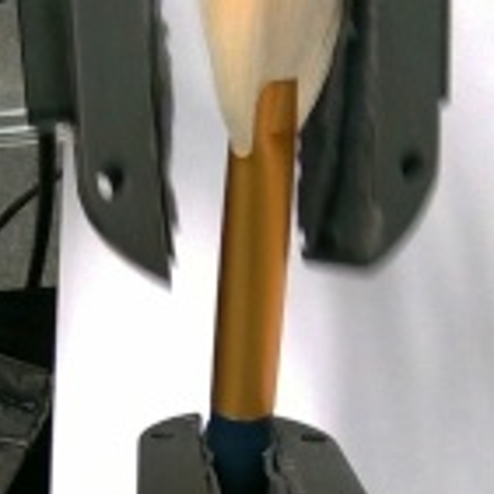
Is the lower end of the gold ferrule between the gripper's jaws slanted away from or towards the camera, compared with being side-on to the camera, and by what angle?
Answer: Away by 11 degrees.
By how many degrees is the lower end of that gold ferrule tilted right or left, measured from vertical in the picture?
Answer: Left by 6 degrees.
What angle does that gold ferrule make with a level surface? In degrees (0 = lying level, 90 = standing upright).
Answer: 50 degrees.
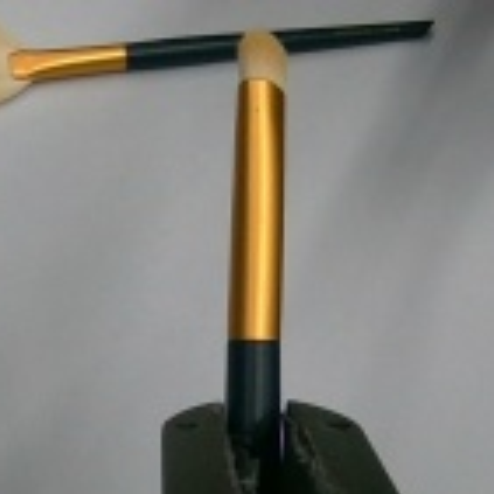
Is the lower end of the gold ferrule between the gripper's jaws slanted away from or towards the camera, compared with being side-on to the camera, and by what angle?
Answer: Towards by 15 degrees.
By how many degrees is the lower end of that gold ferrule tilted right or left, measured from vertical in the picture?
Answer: Left by 2 degrees.
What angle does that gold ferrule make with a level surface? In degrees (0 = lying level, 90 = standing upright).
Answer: 20 degrees.
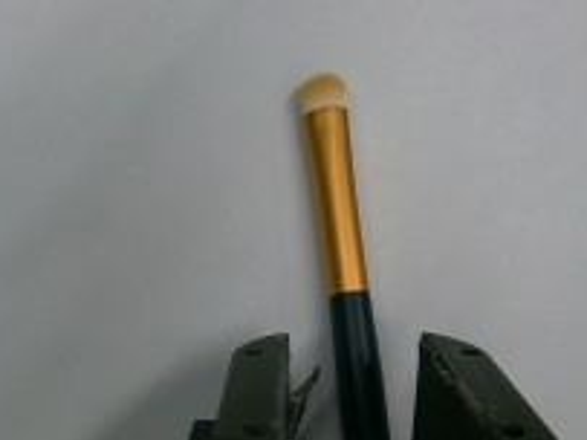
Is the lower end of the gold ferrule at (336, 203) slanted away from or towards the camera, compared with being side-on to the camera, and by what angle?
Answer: Towards by 18 degrees.
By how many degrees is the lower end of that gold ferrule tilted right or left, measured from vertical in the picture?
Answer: Right by 7 degrees.
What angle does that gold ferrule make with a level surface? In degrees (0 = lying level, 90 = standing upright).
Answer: 1 degree.
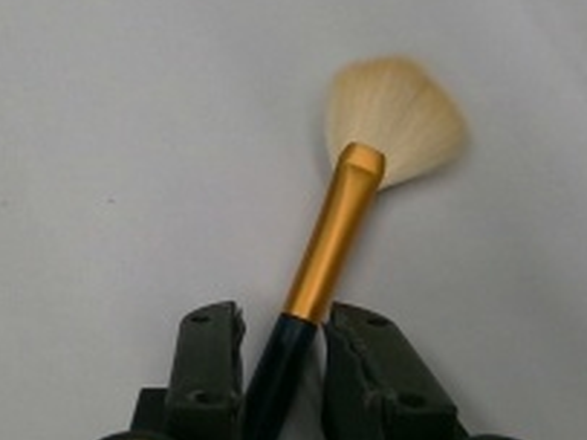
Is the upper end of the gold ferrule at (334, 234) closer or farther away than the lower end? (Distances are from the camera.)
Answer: Farther away.
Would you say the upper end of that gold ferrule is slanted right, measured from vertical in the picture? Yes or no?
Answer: Yes.
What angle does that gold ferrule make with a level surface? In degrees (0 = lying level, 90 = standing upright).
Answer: 5 degrees.
